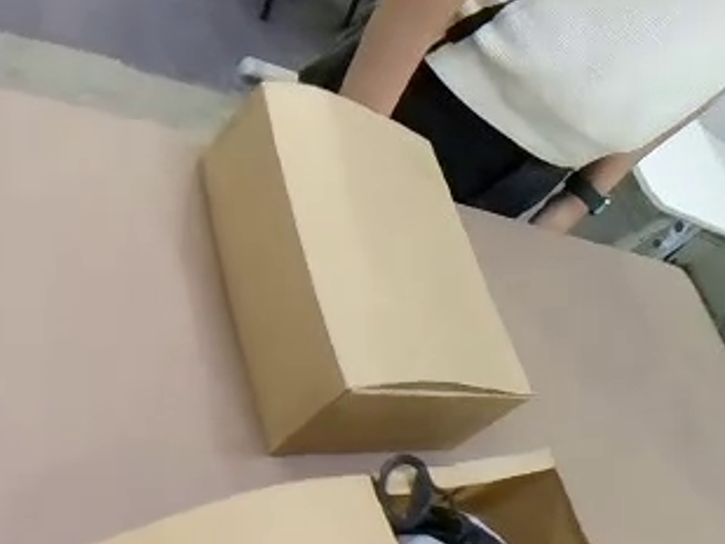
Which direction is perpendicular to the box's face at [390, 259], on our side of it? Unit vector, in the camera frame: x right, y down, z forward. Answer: [0.60, -0.53, -0.60]
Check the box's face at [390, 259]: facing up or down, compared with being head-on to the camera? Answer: up
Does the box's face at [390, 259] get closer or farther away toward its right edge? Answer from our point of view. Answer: farther away
